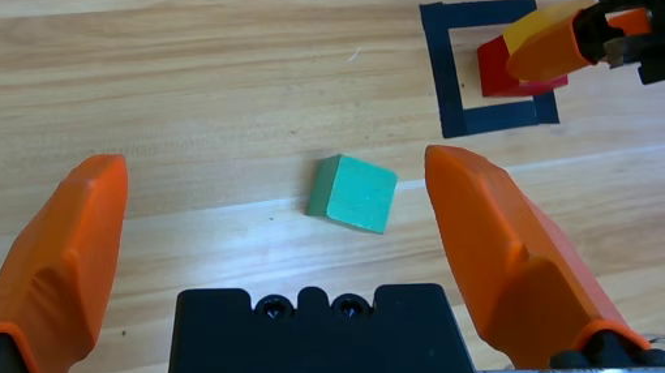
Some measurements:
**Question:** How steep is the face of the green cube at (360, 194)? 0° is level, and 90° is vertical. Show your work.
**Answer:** Normal (right, down, forward): (0.35, -0.06, -0.94)
Up: (0.34, -0.05, -0.94)
Result: 1°

